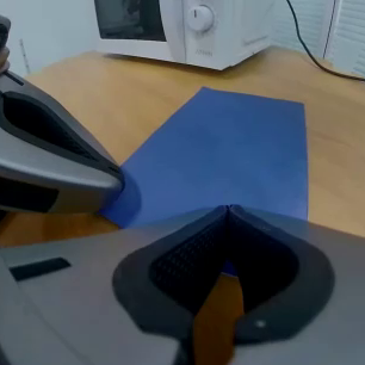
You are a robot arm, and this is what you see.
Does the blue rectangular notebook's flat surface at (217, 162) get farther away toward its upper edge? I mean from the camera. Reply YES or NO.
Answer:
YES
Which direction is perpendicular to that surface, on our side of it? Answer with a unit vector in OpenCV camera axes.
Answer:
x=-0.15, y=-0.59, z=-0.79
